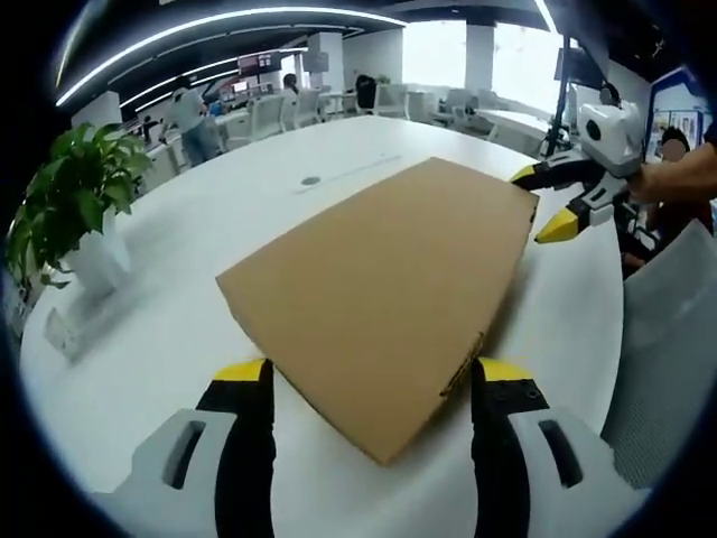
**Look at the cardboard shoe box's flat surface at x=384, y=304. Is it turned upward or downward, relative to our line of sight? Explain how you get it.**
Normal (right, down, forward): [-0.03, -0.69, -0.72]
Result: Up.

